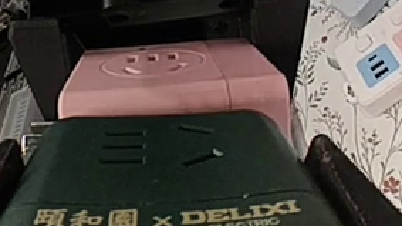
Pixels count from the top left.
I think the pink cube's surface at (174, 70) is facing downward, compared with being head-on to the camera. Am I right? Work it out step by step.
Normal (right, down, forward): x=-0.03, y=-0.90, z=-0.44
Result: No.

